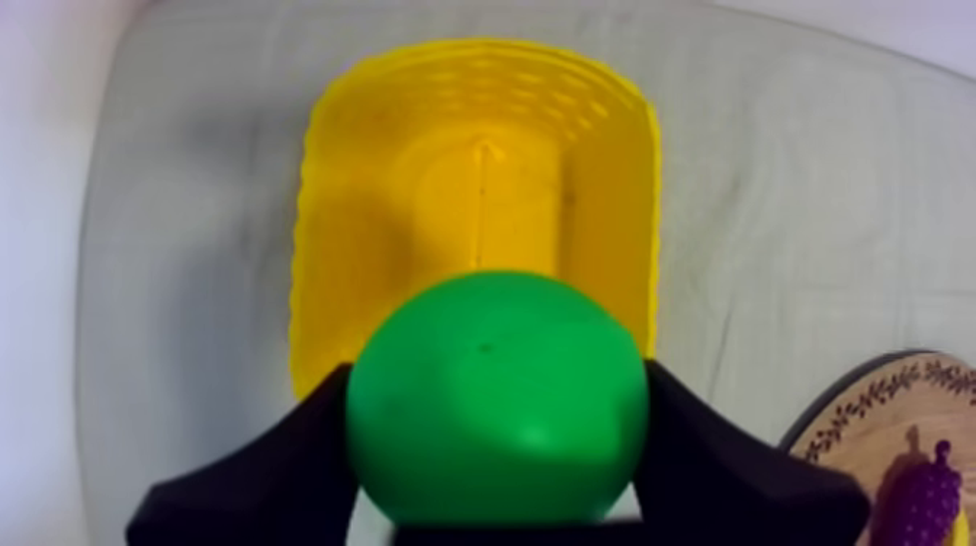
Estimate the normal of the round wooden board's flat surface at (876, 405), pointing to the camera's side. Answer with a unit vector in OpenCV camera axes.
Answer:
x=-0.04, y=0.08, z=-1.00
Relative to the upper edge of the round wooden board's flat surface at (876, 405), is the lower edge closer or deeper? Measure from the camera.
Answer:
Deeper.
